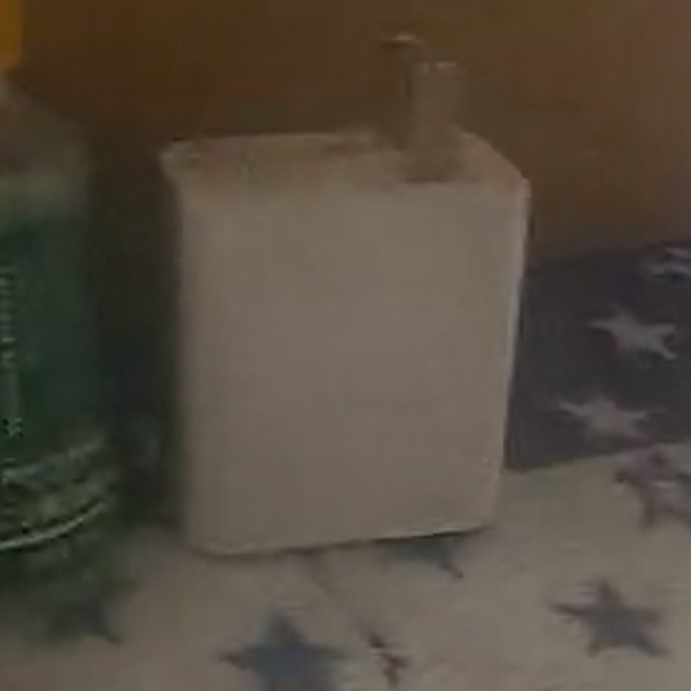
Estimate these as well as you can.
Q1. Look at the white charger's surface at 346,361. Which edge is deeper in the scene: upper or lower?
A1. The lower edge

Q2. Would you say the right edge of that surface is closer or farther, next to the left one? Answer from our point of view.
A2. Farther

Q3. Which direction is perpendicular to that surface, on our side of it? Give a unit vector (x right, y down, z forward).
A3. (0.29, 0.37, -0.88)

